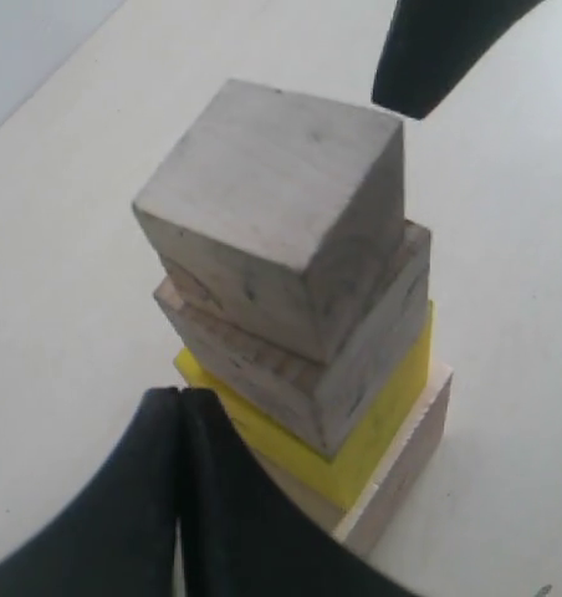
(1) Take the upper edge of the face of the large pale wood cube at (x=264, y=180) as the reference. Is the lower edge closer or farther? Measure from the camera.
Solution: closer
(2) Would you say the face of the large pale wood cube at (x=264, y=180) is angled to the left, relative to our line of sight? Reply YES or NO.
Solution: YES
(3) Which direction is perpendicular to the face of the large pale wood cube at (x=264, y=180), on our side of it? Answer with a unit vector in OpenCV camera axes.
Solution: (-0.13, -0.49, -0.86)
